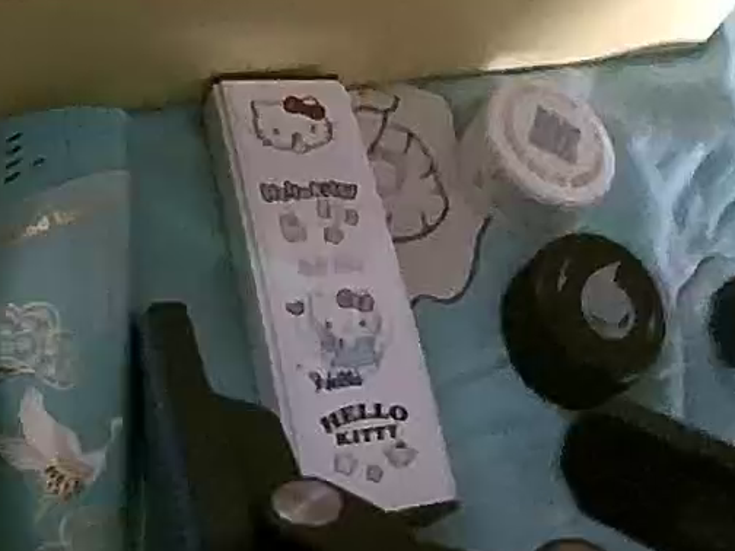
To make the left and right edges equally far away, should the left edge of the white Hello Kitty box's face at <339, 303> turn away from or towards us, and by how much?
Turn it away from us by 22 degrees.
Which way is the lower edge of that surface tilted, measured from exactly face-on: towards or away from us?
Towards.
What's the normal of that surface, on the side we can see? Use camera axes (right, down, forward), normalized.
x=0.36, y=-0.47, z=-0.81
